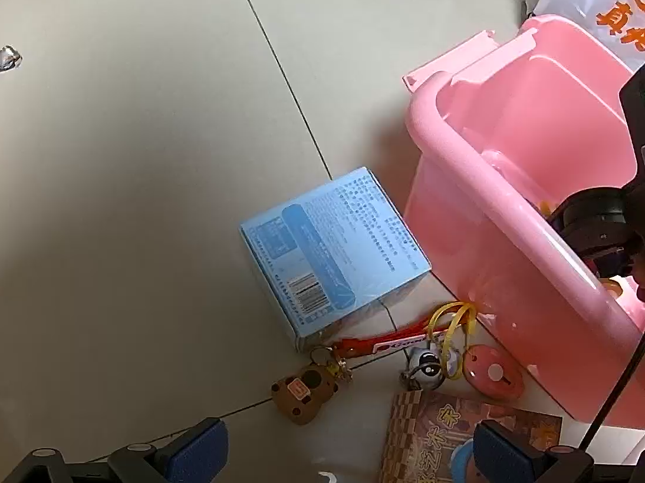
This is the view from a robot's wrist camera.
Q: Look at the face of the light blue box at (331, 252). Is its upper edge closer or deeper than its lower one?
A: Deeper.
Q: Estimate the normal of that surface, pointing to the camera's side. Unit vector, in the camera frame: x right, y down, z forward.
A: x=0.05, y=-0.39, z=-0.92
